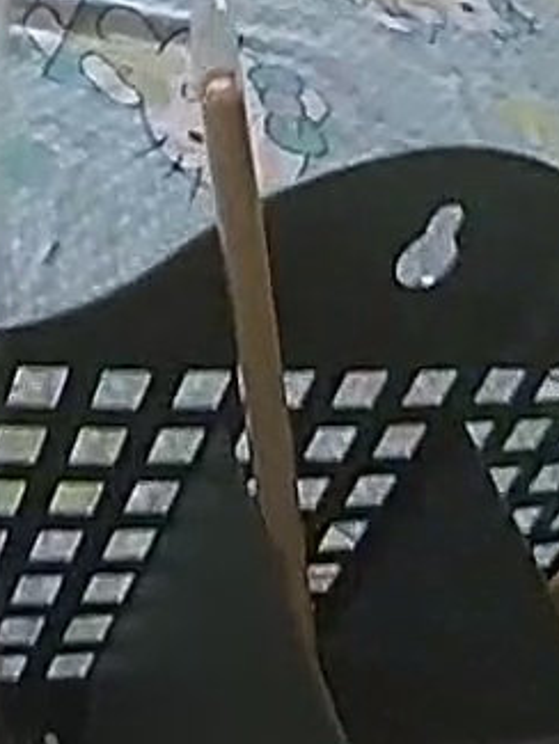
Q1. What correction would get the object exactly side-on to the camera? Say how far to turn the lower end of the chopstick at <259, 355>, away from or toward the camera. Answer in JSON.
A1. {"turn": "toward", "degrees": 32}

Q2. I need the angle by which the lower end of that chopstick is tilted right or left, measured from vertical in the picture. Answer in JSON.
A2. {"direction": "right", "degrees": 8}

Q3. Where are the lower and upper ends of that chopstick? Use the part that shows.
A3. <299, 640> and <217, 69>

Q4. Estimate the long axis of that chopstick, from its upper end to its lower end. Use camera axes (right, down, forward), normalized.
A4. [0.12, 0.85, 0.52]

